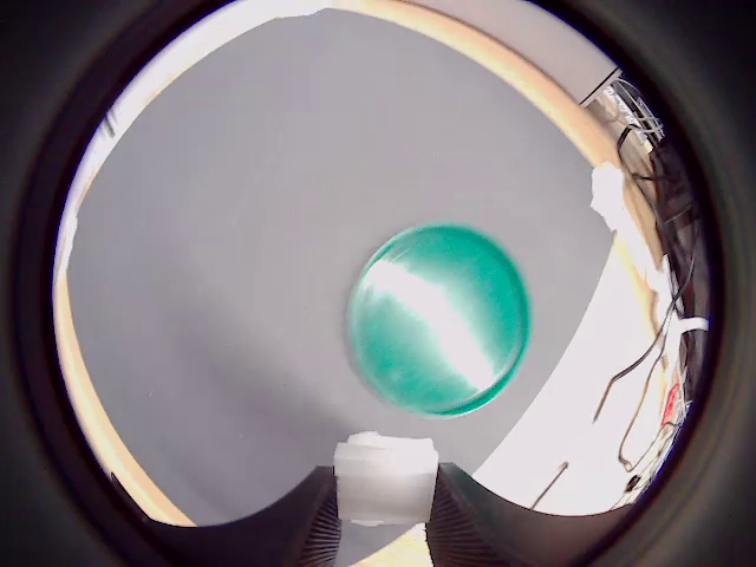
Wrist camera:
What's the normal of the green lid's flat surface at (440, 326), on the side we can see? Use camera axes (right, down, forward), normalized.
x=0.11, y=-0.15, z=-0.98
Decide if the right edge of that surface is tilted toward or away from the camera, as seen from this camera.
away
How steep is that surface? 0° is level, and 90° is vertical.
1 degree
